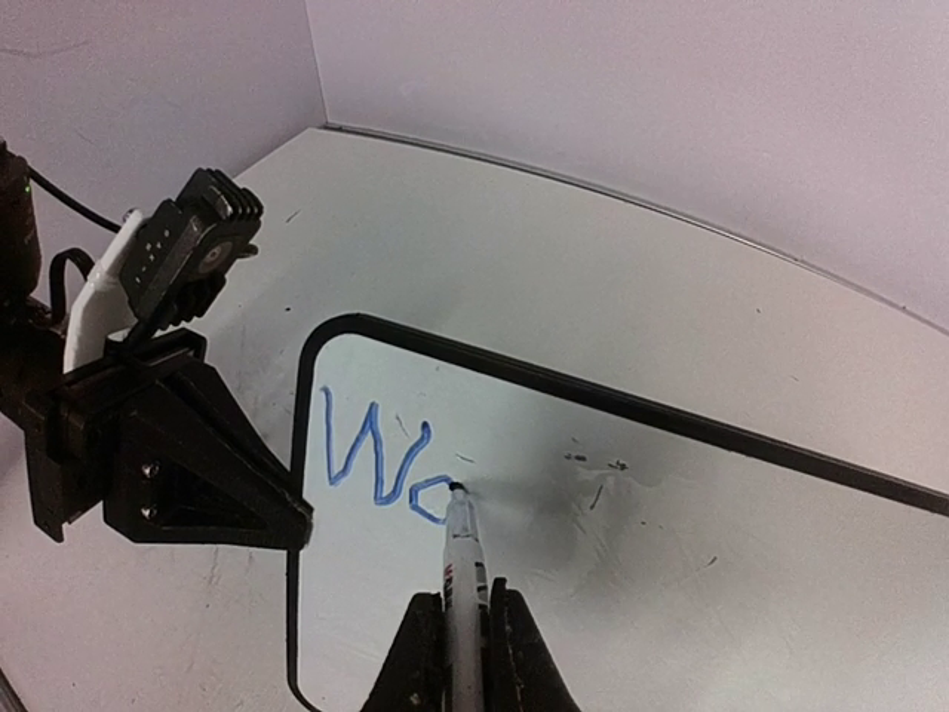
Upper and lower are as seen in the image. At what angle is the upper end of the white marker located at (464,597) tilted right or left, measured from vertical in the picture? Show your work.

Ends: upper (462,482); lower (467,711)
Result: Left by 1°

